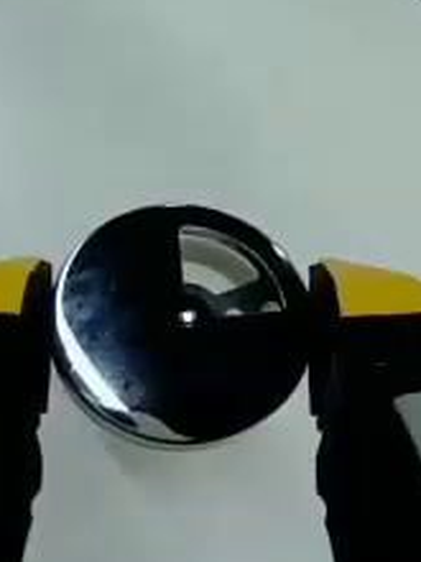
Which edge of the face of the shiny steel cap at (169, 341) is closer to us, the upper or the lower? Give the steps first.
Normal (right, down, forward): [0.15, -0.44, -0.88]
Result: the lower edge

